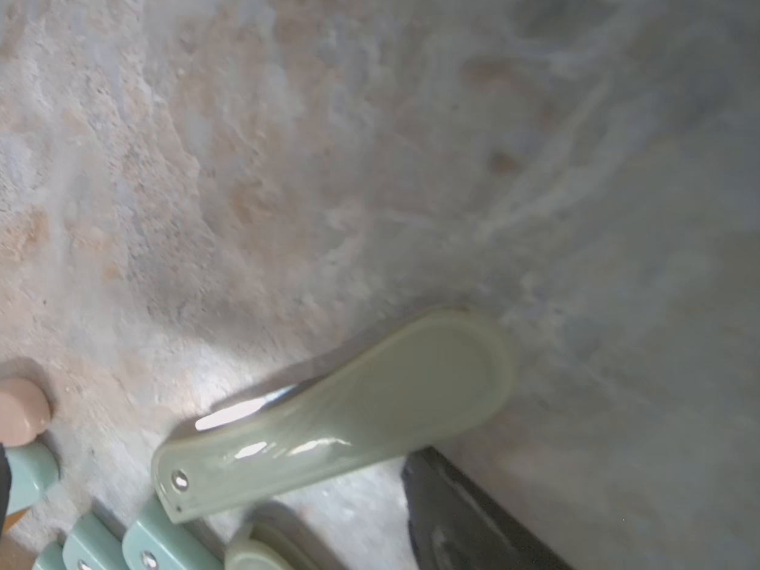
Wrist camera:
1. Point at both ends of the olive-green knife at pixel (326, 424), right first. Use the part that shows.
(514, 349) and (155, 493)
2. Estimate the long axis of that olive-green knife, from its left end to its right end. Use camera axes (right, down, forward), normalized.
[0.86, -0.48, -0.15]
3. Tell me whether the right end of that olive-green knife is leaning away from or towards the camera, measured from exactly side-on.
Towards
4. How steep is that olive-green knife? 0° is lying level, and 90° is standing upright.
2 deg
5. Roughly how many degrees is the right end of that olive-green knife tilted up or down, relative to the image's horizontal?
22 deg up
